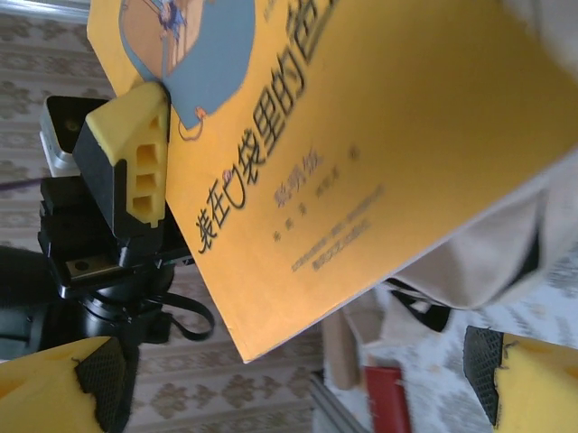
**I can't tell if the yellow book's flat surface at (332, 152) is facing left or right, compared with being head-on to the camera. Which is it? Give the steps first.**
Normal (right, down, forward): (-0.71, 0.16, -0.69)
Result: Left

